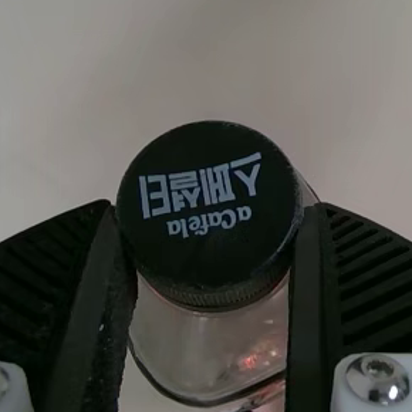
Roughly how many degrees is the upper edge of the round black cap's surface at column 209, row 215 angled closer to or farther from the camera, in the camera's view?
Farther by 24°.
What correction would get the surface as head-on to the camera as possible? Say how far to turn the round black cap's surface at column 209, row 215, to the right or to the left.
Turn it right by 6°.
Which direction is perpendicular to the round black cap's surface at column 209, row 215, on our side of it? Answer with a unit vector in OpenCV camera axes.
[-0.11, -0.43, -0.90]
